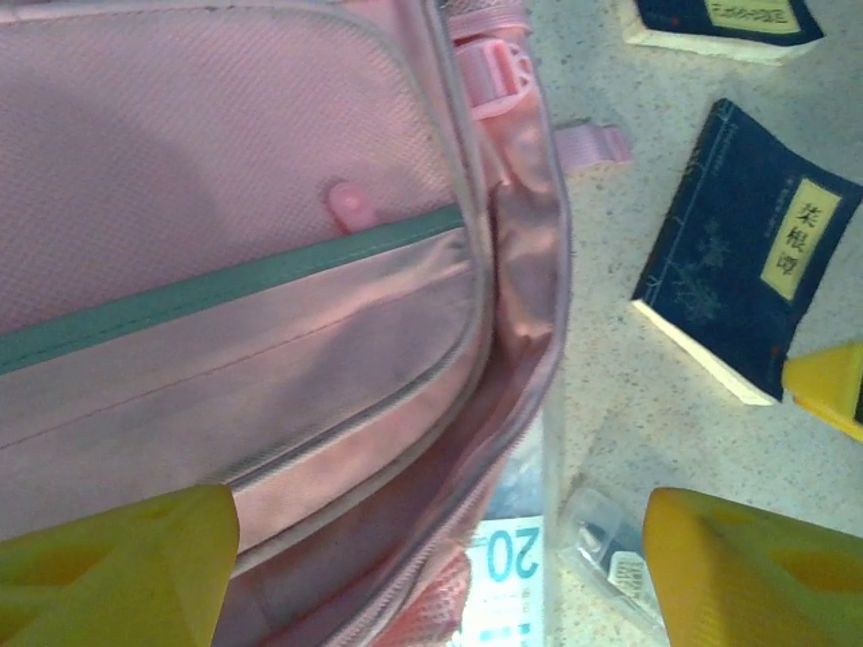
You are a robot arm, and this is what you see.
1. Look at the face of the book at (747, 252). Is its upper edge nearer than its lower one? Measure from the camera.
no
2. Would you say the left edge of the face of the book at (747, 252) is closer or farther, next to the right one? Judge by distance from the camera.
closer
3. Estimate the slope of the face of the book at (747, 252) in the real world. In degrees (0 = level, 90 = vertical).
2°
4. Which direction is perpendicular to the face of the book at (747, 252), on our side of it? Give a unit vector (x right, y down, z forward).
(0.41, -0.11, -0.91)
